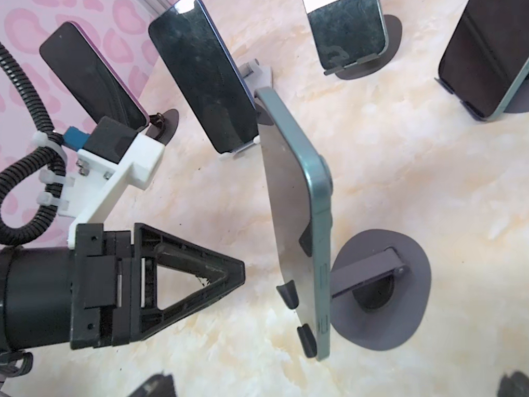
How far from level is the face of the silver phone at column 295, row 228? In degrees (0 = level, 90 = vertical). 56°
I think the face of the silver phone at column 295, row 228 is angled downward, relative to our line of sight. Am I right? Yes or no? Yes
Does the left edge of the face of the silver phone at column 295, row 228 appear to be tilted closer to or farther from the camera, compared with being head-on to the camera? Farther
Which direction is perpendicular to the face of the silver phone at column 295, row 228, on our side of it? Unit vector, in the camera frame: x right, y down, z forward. [-0.94, 0.30, -0.14]
